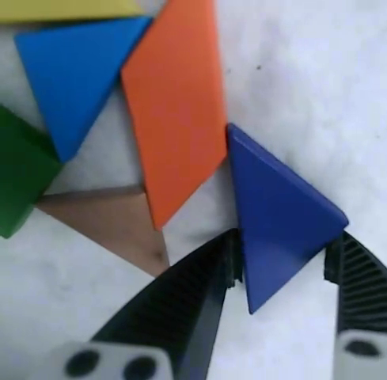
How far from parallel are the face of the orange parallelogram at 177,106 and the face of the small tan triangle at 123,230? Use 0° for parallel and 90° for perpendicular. 3 degrees
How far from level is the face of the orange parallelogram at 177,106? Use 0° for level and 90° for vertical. 3 degrees
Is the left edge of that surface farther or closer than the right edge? farther
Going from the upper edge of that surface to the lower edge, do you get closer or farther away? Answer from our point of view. farther away
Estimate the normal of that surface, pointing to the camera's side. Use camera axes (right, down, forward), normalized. x=-0.19, y=0.45, z=-0.87
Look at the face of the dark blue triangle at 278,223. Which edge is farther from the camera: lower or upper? lower
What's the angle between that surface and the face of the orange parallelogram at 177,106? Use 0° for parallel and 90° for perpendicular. 4 degrees
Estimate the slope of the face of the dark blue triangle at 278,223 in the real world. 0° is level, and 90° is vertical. 6 degrees
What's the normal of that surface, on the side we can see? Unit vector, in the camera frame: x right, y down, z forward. x=-0.13, y=0.48, z=-0.87
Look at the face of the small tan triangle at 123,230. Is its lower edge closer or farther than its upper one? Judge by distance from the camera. farther
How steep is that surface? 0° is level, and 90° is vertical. 4 degrees
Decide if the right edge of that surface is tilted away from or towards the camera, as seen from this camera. towards
